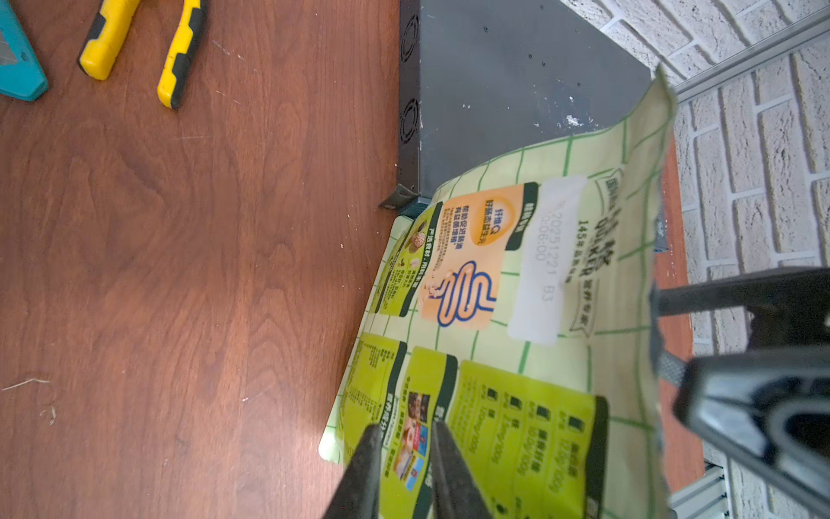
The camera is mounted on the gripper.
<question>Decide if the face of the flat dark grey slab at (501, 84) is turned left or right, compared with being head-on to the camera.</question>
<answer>right</answer>
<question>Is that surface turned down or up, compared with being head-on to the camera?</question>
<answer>up</answer>
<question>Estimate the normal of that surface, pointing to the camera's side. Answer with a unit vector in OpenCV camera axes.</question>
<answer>[0.47, -0.12, -0.87]</answer>
